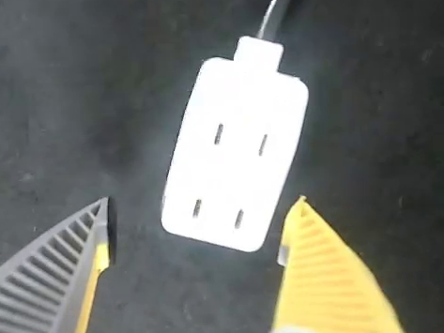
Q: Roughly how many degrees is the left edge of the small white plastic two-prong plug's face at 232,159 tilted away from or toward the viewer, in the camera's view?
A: Toward by 8°
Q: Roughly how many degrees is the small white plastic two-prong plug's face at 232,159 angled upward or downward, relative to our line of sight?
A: Down by 10°
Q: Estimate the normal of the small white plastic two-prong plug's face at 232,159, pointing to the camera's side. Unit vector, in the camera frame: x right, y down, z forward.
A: (0.11, 0.18, -0.98)
